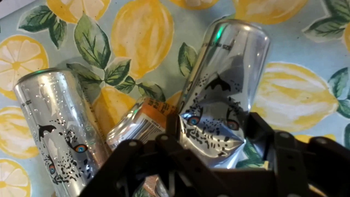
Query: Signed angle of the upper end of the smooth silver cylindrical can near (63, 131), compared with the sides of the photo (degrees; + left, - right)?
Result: 22
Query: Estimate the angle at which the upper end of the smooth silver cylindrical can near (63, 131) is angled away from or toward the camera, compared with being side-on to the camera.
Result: away from the camera by 5 deg
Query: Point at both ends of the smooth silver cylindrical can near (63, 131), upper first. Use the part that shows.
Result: (38, 70) and (87, 191)
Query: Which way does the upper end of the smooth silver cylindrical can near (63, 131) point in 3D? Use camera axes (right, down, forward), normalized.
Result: [-0.39, -0.92, 0.03]
